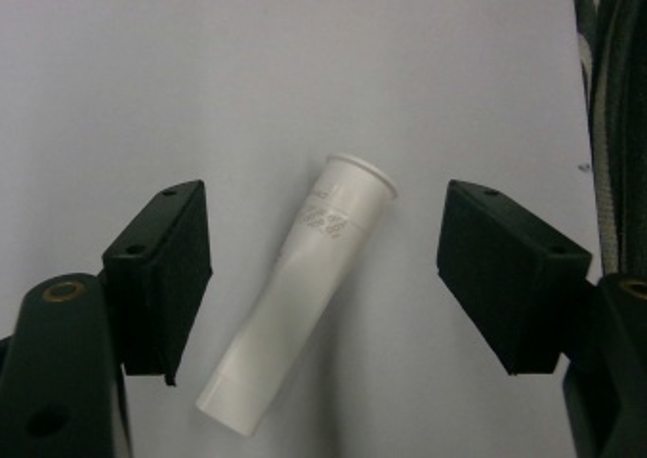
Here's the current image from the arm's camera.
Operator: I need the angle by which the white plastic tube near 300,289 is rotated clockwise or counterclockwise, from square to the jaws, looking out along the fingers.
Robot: 31° clockwise.
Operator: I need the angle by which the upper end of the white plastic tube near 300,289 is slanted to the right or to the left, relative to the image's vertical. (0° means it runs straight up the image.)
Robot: 29° to the right.
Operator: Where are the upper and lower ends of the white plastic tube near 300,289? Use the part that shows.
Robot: 368,163 and 225,425
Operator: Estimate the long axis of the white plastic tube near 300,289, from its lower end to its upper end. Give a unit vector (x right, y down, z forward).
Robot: (0.48, -0.87, 0.10)
